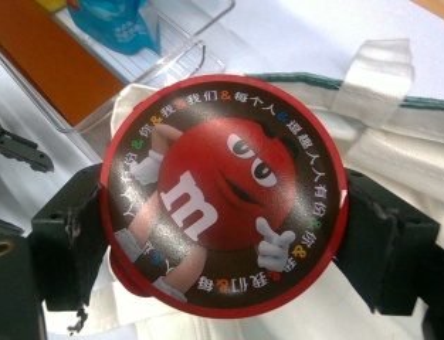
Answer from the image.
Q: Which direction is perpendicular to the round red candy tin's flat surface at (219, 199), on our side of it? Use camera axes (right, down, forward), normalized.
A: x=0.05, y=-0.12, z=-0.99
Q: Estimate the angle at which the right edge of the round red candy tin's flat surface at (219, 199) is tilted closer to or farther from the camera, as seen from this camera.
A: Farther from the camera by 2 degrees
